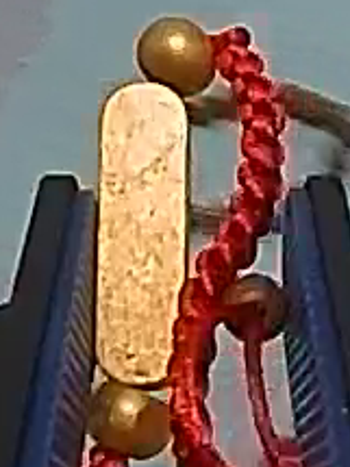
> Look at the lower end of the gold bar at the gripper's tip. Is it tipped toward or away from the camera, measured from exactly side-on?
toward
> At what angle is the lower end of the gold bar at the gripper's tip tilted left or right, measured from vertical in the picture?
2 deg left
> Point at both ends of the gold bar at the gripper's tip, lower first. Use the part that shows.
(135, 386) and (144, 81)
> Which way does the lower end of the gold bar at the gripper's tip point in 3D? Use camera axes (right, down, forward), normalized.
x=-0.02, y=0.93, z=-0.36
